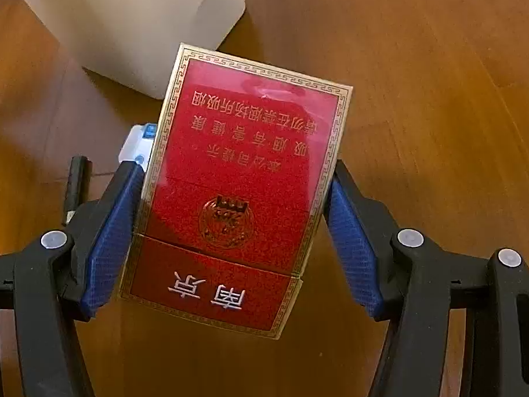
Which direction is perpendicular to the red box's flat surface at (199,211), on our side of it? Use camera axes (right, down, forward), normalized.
(0.03, 0.12, -0.99)
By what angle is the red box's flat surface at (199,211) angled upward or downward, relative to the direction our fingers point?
up by 27°
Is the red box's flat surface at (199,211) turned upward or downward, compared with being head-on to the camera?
down
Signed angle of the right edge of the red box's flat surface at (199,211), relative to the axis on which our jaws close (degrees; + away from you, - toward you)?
-4
